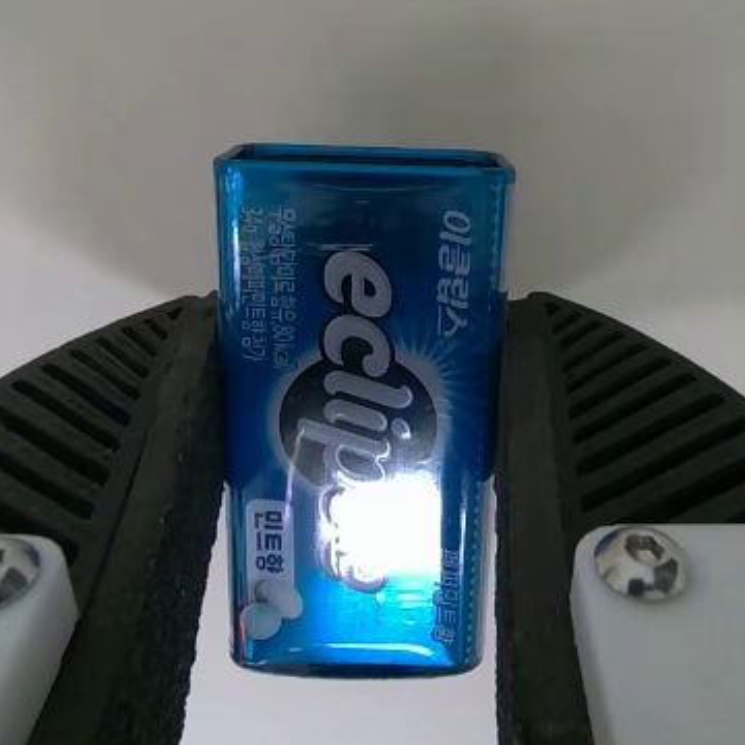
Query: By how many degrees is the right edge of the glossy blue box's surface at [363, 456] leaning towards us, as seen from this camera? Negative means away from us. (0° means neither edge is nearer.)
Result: 5
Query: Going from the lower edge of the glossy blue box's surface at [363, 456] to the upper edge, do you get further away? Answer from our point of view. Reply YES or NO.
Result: NO
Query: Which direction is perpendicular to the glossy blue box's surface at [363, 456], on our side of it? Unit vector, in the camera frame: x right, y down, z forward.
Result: (-0.07, 0.30, -0.95)
